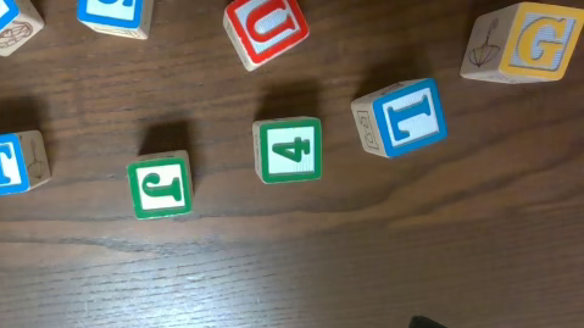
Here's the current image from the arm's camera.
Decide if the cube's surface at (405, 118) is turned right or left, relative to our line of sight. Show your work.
Normal (right, down, forward): x=0.20, y=0.12, z=-0.97
Result: right
